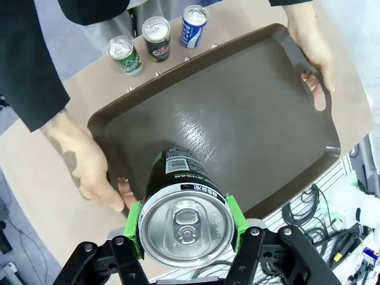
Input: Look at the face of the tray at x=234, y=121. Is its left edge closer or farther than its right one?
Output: Closer
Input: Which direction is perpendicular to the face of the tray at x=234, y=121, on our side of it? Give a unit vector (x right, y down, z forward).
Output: [0.09, 0.07, -0.99]
